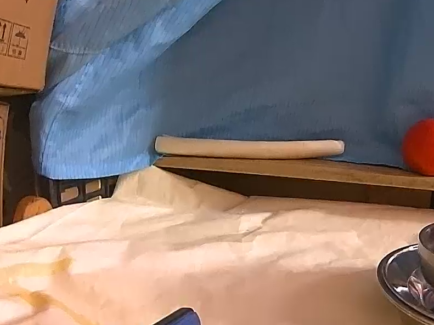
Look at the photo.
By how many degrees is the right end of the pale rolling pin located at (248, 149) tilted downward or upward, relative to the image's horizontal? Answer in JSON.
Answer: {"direction": "down", "degrees": 1}
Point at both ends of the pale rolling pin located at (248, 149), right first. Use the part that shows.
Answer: (343, 152) and (154, 148)
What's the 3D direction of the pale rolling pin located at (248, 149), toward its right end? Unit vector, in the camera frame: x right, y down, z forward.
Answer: (0.99, 0.02, -0.10)
